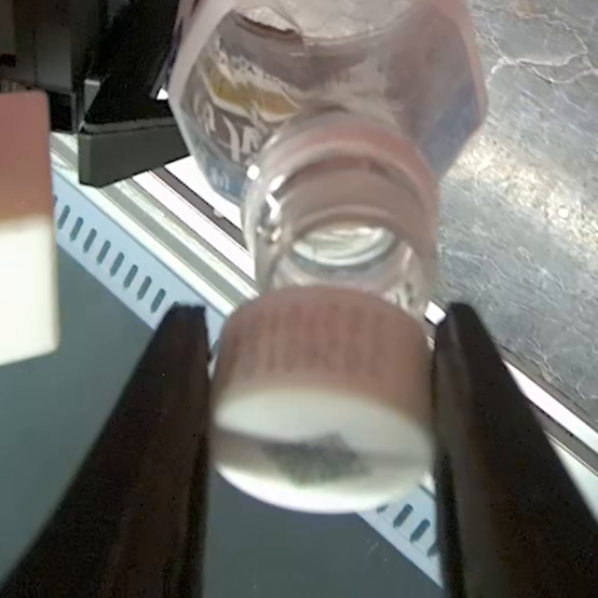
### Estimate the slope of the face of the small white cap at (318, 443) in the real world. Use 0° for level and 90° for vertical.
21 degrees

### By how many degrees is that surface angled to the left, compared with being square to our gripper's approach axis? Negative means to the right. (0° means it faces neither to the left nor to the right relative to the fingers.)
1

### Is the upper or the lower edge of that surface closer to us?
upper

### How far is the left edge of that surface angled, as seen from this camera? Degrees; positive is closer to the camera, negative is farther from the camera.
-1

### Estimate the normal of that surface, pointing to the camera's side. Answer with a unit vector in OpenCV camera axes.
x=-0.04, y=0.69, z=-0.72

